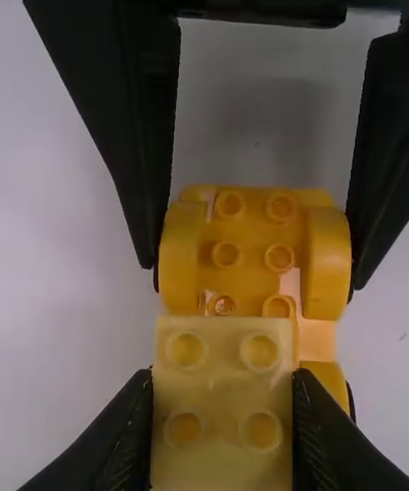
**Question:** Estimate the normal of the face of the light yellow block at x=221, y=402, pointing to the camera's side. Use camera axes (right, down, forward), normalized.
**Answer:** (-0.02, -0.32, -0.95)

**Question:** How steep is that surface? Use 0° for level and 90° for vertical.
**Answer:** 8°

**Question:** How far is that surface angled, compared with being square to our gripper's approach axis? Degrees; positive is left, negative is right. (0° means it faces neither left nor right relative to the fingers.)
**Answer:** -1

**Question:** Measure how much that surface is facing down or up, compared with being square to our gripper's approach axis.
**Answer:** 44° up

